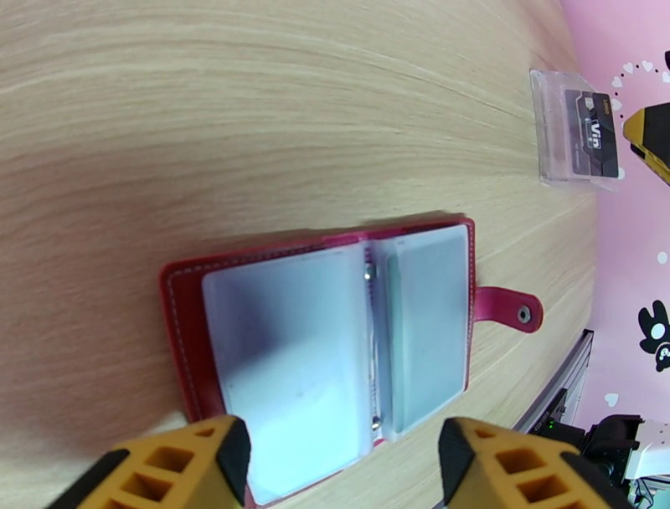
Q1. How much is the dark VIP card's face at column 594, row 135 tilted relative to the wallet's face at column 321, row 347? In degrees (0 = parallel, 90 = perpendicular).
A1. 42 degrees

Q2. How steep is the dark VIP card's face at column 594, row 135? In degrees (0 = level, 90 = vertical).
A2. 44 degrees

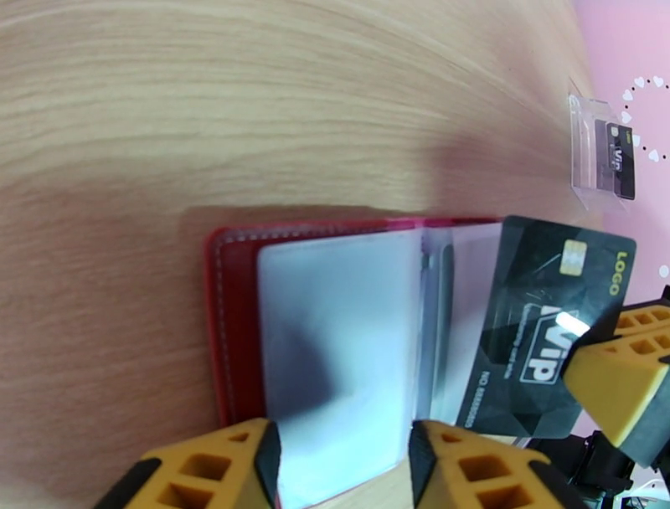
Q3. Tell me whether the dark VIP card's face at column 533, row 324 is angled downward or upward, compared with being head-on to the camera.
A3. down

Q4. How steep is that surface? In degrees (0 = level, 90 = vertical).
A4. 64 degrees

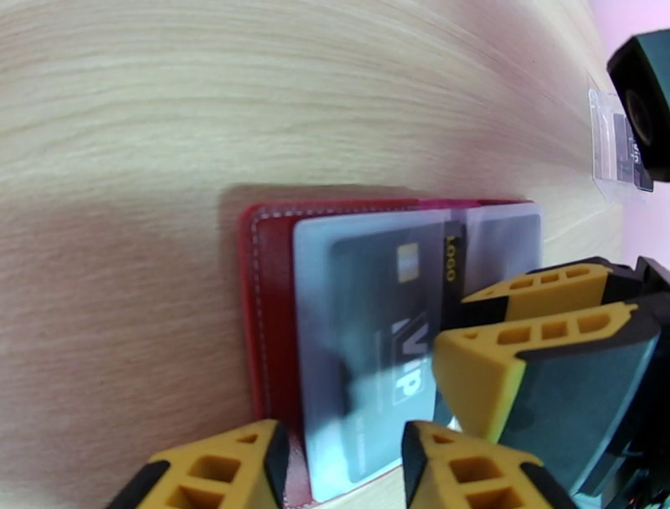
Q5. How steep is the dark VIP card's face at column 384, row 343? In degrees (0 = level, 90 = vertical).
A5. 1 degree

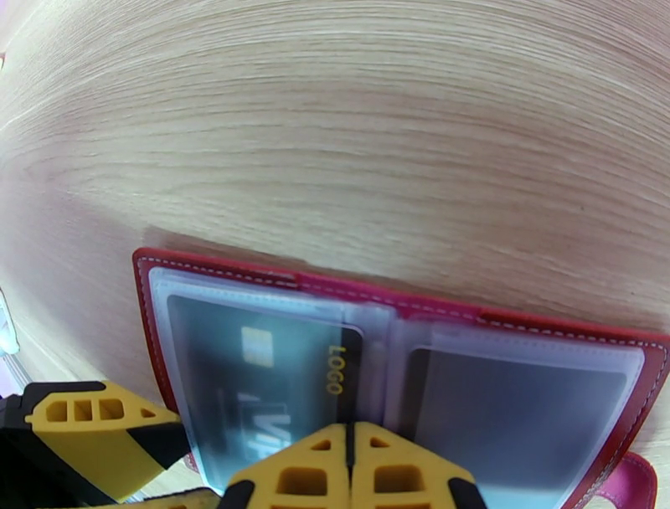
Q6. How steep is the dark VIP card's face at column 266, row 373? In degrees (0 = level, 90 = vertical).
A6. 5 degrees

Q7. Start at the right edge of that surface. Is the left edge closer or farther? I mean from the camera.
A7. farther

